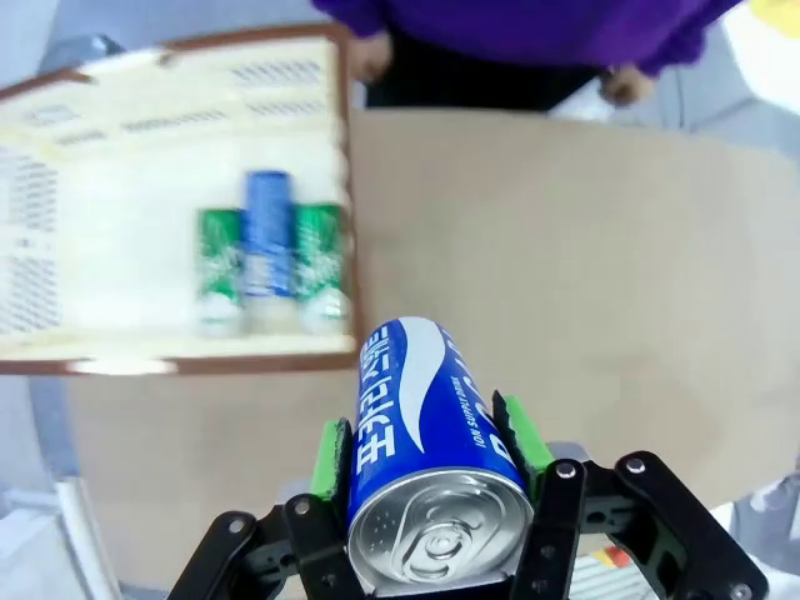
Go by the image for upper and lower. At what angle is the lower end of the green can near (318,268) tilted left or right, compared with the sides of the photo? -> 4° right
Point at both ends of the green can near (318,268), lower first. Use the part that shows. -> (324,333) and (314,203)
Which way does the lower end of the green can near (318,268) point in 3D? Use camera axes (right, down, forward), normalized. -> [0.07, 0.99, 0.08]
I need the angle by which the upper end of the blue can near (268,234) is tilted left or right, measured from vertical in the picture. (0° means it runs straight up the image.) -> 0°
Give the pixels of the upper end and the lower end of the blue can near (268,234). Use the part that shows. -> (268,171) and (269,297)
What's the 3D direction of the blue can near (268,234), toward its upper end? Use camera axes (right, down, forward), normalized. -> [-0.02, -1.00, -0.03]
